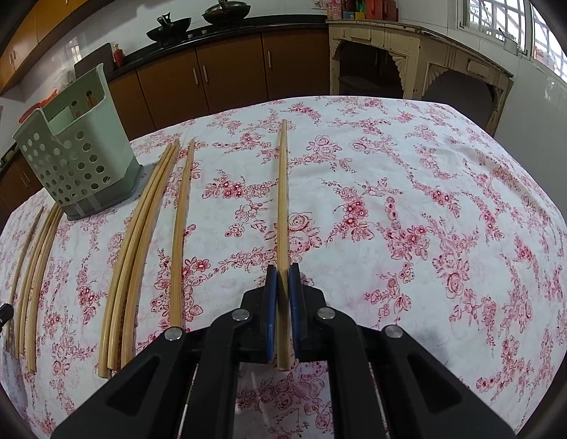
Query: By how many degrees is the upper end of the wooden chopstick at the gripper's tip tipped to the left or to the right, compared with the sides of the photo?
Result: 0°.
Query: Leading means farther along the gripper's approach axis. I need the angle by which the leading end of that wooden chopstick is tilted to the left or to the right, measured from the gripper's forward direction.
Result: 0°.
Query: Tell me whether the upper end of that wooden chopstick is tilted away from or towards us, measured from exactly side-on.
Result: Away.
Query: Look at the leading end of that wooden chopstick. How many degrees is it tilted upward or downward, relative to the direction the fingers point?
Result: Up by 36°.
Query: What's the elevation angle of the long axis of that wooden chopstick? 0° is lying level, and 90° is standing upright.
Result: 0°.
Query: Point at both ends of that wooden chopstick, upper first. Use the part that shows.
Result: (283,120) and (283,370)
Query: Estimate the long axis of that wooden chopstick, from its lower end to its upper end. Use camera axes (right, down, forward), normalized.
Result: x=0.00, y=-0.78, z=0.63
